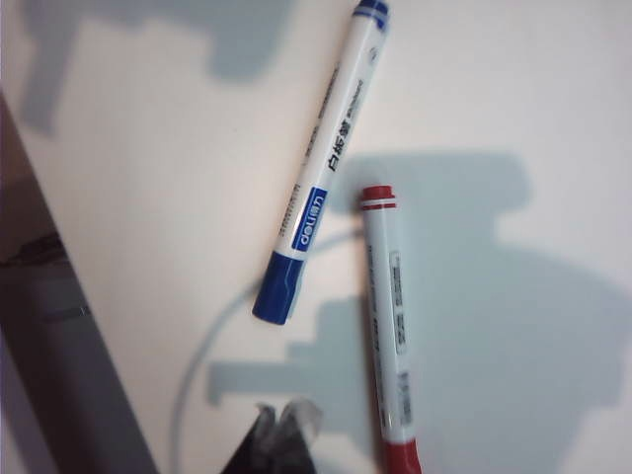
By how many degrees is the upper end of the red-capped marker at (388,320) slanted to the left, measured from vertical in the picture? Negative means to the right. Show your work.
Ends: upper (379,185); lower (399,473)
Result: 4
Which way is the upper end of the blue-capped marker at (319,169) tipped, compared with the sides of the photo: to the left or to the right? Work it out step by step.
Ends: upper (378,0); lower (265,320)
Result: to the right
